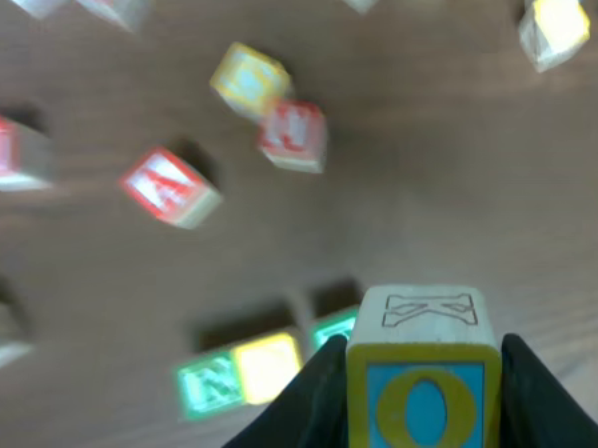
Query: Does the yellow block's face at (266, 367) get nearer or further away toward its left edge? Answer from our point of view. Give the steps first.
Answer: Normal (right, down, forward): [-0.12, -0.10, -0.99]
Result: further away
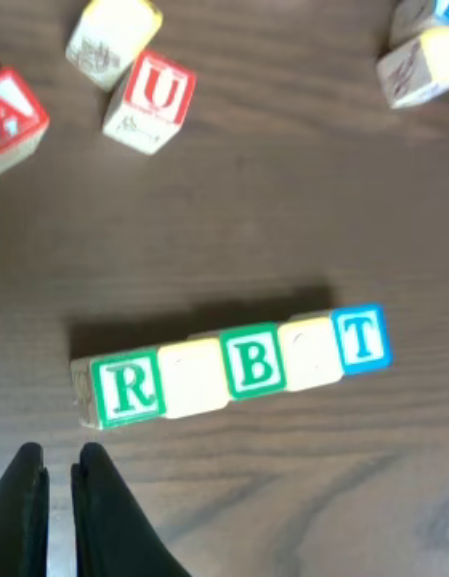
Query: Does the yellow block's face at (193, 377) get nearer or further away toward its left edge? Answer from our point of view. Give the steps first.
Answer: Normal (right, down, forward): [0.53, -0.12, -0.84]
Result: nearer
